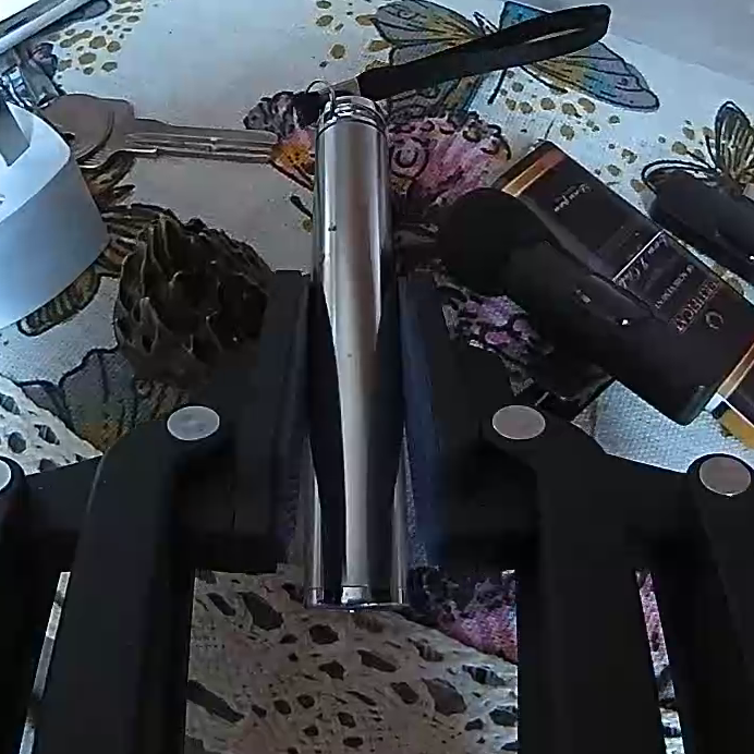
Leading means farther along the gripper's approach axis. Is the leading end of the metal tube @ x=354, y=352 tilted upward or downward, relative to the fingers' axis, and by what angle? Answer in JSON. {"direction": "up", "degrees": 31}
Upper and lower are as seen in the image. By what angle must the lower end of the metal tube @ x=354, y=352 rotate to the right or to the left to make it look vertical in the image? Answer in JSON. {"turn": "left", "degrees": 2}
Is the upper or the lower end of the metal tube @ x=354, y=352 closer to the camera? Lower
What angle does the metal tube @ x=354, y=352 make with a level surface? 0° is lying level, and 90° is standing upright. 1 degree
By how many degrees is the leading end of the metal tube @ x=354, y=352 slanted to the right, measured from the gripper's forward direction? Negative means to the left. -2
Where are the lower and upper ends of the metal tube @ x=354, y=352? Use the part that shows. x=363, y=608 and x=345, y=93
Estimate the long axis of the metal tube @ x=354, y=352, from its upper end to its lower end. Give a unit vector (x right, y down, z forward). [0.05, 0.92, -0.40]
